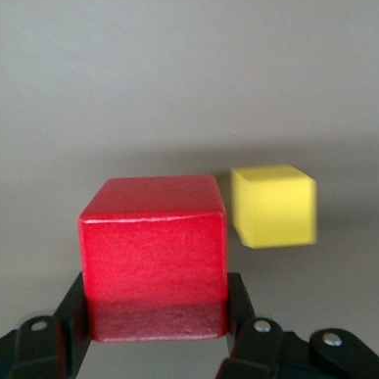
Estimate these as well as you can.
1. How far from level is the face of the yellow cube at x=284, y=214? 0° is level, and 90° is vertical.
5 degrees.
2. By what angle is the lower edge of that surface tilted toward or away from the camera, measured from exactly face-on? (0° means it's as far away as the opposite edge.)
15 degrees away.
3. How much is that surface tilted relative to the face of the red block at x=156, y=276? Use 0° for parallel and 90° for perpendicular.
5 degrees.
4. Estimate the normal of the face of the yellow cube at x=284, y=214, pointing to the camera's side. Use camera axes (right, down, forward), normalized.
x=0.02, y=0.19, z=-0.98
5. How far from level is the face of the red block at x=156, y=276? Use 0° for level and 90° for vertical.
3 degrees.
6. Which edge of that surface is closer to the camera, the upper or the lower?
Upper.
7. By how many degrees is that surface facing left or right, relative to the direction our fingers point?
0 degrees.
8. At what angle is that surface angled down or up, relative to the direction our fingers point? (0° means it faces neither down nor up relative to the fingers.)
4 degrees down.
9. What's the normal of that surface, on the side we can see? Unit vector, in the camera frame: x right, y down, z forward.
x=0.02, y=0.26, z=-0.96
